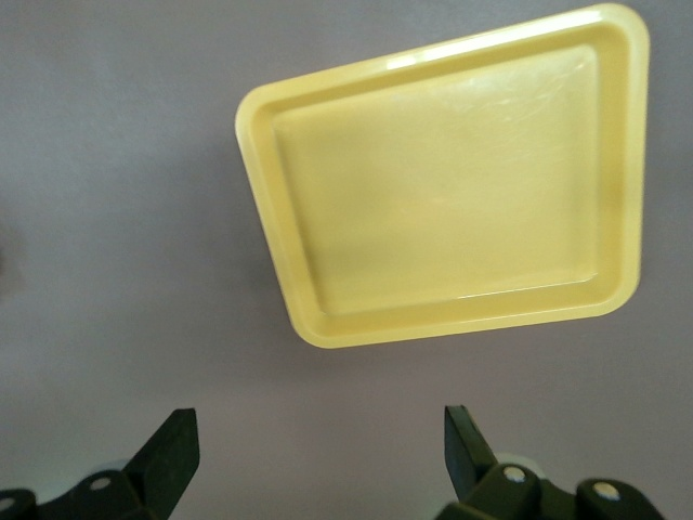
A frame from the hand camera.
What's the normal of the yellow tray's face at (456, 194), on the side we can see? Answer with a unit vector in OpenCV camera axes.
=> x=-0.13, y=0.38, z=-0.91
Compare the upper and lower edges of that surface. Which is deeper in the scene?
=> lower
